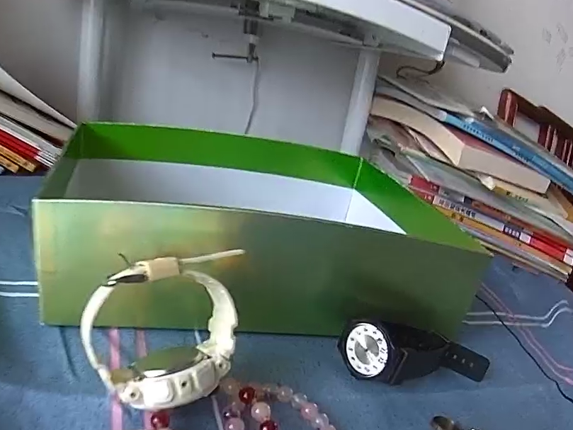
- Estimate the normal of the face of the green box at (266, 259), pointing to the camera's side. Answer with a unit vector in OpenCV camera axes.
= [0.30, 0.38, -0.87]
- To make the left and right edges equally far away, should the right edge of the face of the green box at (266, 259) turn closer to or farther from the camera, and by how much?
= Turn it closer to the camera by 17°
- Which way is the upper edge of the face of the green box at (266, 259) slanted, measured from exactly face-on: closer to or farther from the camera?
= Closer to the camera
